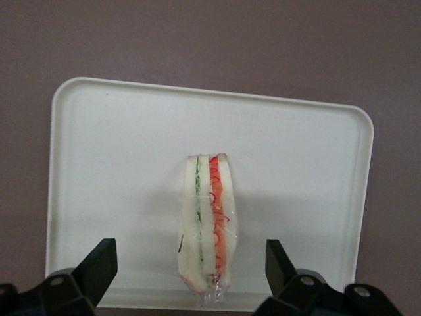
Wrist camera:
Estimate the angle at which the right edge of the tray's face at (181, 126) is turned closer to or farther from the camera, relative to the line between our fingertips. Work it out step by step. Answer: Normal (right, down, forward): x=0.08, y=0.06, z=-1.00
Line between the fingertips: x=1.00, y=-0.01, z=0.00
Result: 5° farther
